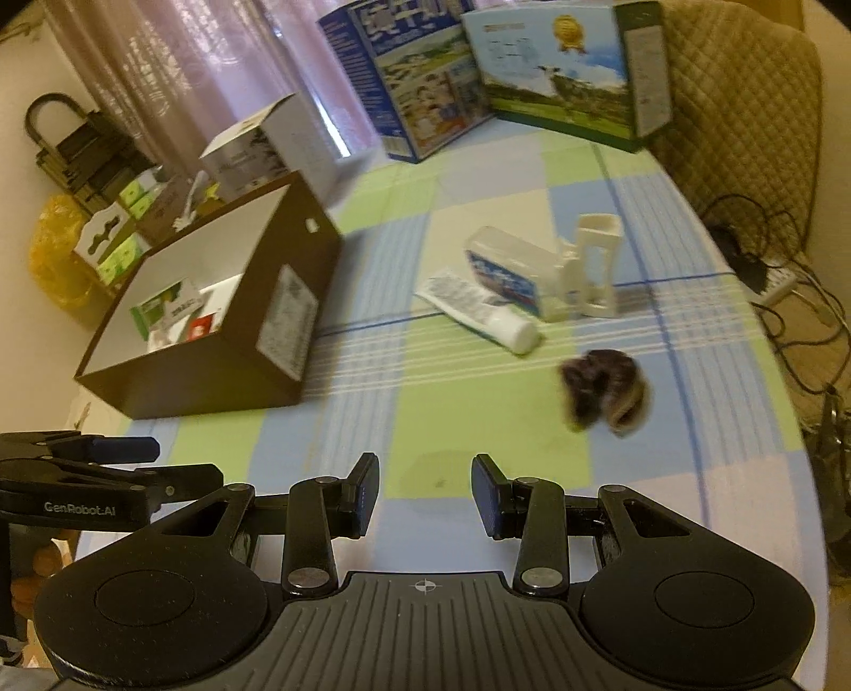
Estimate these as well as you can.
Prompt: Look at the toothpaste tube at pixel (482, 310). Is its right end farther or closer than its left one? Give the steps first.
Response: Ends: right (538, 346); left (424, 276)
Axis, left to right (right, down, forward): x=0.48, y=0.42, z=-0.77
Result: Closer

